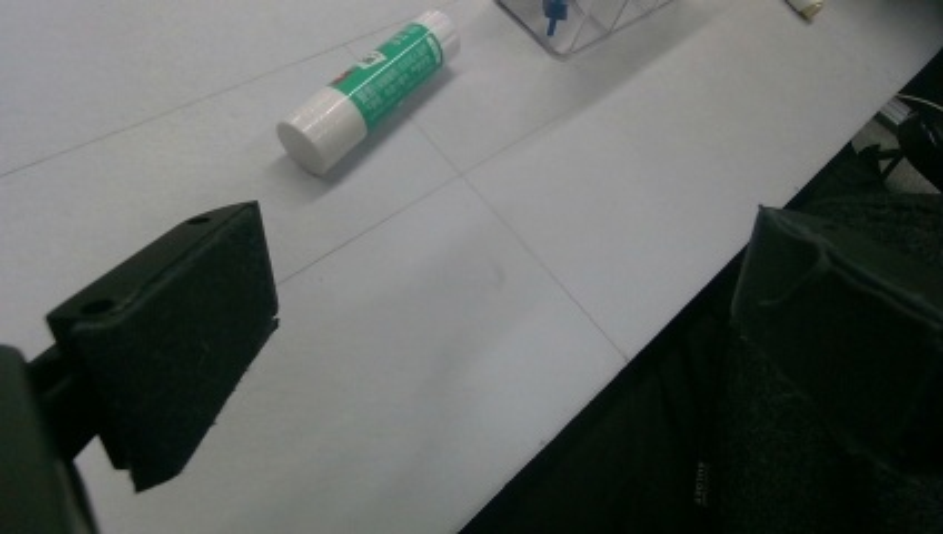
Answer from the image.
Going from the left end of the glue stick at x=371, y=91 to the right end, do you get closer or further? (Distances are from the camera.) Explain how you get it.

Ends: right x=452, y=24; left x=292, y=157
Axis, left to right (right, down, forward): [0.55, -0.70, 0.45]
Result: further

